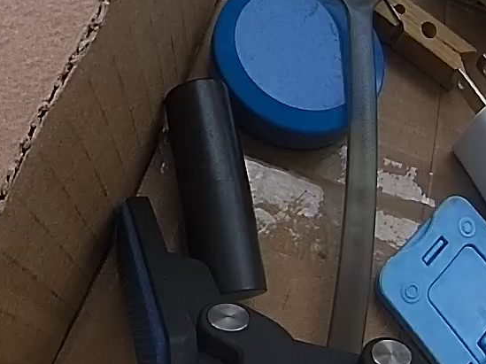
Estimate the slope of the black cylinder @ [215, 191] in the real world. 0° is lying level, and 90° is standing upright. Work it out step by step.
Ends: upper [188, 81]; lower [237, 301]
Axis, lower to upper (right, down, forward): (-0.24, -0.94, 0.25)
Up: (0.19, -0.35, -0.92)
Result: 3°
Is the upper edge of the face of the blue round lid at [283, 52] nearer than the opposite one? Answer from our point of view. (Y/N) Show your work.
Normal (right, down, forward): (0.17, -0.30, -0.94)
Result: N
